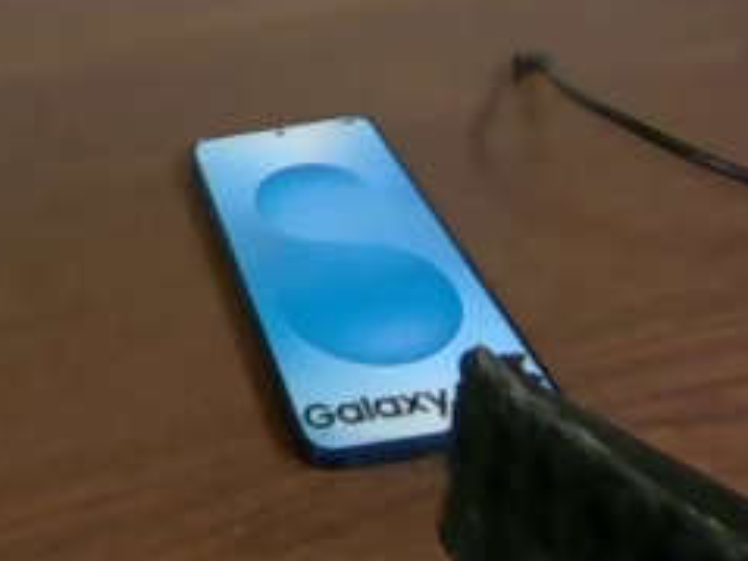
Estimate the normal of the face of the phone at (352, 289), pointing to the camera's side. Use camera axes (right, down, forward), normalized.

(0.06, -0.74, -0.67)

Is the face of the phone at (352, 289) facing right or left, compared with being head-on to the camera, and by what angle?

right by 4°

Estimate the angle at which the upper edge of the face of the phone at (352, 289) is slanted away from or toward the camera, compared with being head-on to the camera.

away by 47°

